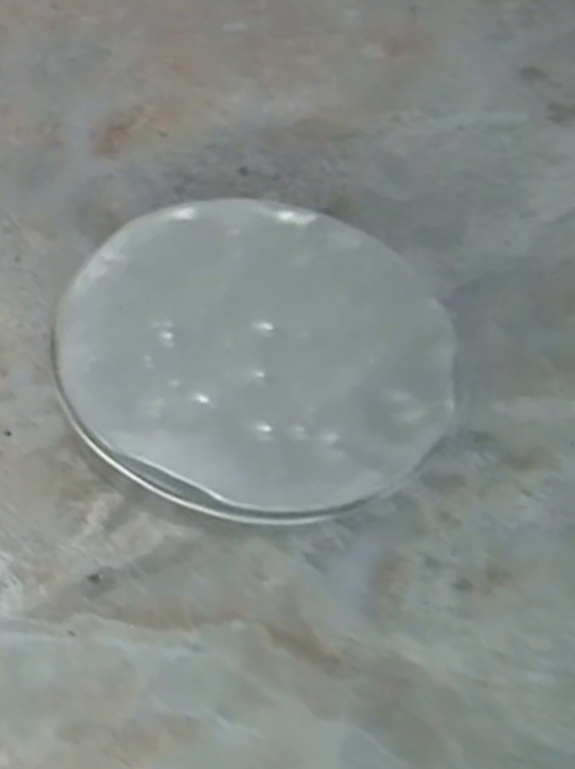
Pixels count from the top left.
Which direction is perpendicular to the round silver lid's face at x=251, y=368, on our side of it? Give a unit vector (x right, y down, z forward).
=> x=0.06, y=-0.22, z=-0.97
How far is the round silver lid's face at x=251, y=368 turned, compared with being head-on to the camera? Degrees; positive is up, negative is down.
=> 13
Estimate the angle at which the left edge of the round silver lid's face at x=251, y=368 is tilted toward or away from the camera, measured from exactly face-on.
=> 3° toward the camera
